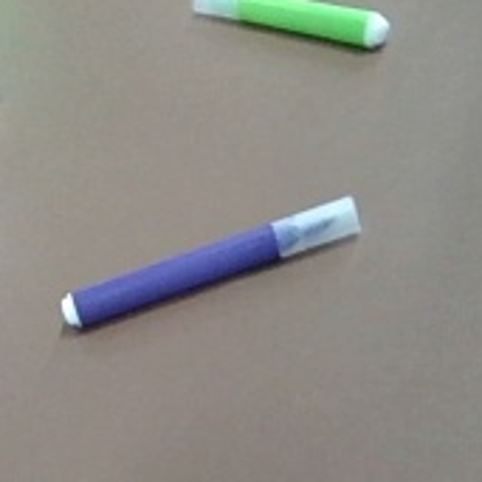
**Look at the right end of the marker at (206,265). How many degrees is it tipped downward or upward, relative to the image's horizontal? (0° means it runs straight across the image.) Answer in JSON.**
{"direction": "up", "degrees": 19}

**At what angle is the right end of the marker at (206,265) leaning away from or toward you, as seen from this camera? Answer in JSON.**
{"direction": "away", "degrees": 3}

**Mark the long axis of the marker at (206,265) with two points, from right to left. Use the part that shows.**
(357,213) and (62,315)

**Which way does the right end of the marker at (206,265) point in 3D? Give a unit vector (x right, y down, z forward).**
[0.95, -0.31, 0.08]

